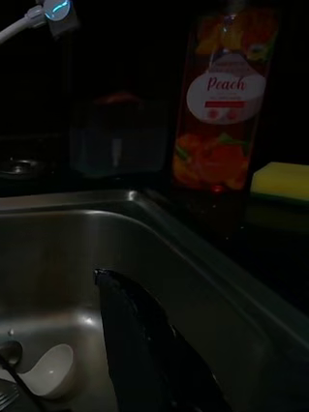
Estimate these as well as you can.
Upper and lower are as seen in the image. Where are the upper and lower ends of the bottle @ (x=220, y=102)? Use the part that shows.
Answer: (x=238, y=0) and (x=205, y=191)
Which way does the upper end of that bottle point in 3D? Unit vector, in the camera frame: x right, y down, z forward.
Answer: (0.10, -0.94, -0.32)
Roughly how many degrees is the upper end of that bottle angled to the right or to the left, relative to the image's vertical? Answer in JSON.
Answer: {"direction": "right", "degrees": 10}
